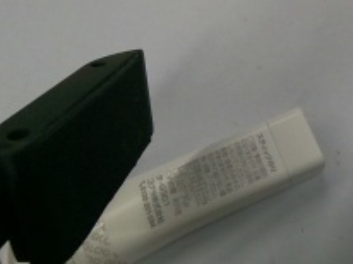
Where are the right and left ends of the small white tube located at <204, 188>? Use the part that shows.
<313, 137> and <66, 252>
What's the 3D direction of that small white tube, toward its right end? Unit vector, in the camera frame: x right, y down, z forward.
[0.90, -0.39, -0.19]
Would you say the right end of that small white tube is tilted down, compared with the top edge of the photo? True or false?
false
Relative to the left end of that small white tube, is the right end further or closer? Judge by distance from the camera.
closer
